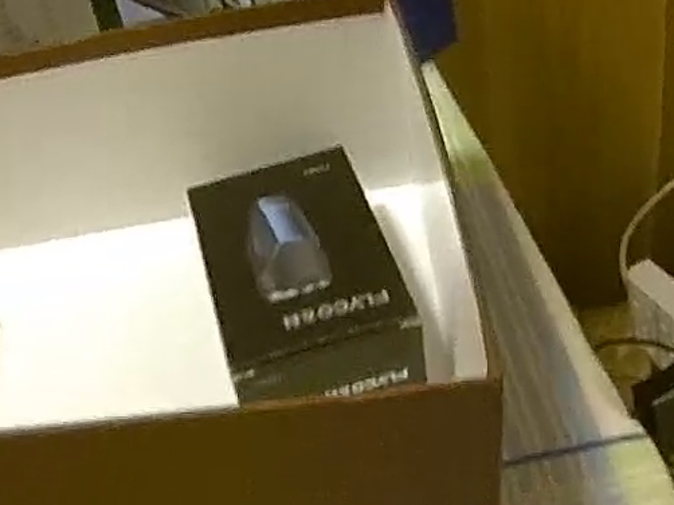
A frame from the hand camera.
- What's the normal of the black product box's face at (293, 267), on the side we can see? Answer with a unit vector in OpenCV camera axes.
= (-0.15, -0.74, -0.66)
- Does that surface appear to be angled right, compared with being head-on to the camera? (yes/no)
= no
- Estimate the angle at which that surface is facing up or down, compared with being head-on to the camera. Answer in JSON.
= {"direction": "up", "degrees": 48}
